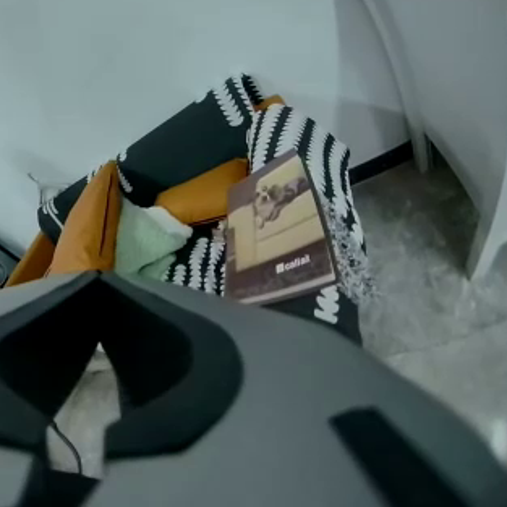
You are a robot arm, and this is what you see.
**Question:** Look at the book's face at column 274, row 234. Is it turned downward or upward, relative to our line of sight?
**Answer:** upward

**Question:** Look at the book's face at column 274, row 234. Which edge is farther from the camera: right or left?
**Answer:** the left edge

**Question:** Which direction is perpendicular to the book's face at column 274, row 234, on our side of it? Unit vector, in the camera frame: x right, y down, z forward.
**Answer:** (-0.55, -0.38, -0.74)

